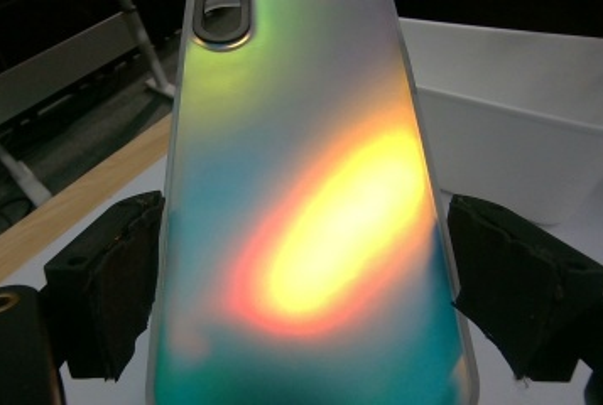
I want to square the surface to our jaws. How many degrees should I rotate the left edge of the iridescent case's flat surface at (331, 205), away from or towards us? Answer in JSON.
{"turn": "towards", "degrees": 4}
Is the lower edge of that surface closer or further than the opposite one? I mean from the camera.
Closer
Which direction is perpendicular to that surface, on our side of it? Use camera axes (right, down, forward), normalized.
(0.01, -0.25, -0.97)
